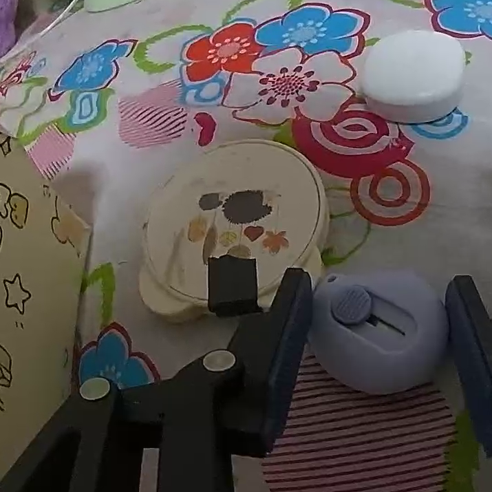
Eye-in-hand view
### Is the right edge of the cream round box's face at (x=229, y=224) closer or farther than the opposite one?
Closer.

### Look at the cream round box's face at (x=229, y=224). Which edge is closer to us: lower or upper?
Lower.

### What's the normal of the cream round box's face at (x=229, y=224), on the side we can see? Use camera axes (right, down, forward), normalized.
[-0.32, -0.51, -0.80]

